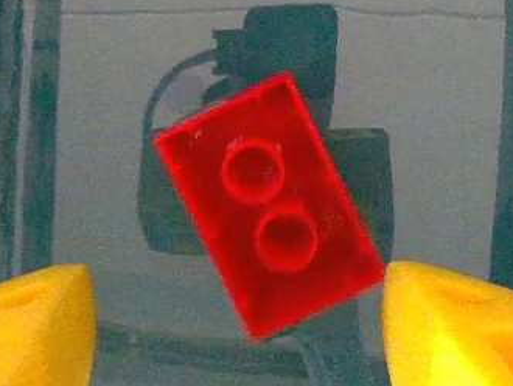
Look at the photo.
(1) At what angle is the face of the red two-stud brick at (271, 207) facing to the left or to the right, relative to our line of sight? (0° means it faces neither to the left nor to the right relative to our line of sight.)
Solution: Left by 1 degree
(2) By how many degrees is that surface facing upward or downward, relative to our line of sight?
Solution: Down by 14 degrees
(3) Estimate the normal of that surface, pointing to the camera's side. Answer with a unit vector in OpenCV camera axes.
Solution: x=-0.04, y=0.21, z=-0.98
